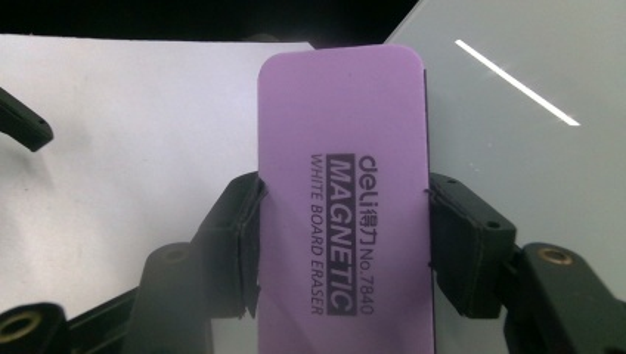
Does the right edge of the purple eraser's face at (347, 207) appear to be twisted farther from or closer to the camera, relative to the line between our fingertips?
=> Closer to the camera.
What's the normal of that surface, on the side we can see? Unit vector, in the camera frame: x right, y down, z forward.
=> [-0.14, -0.07, -0.99]
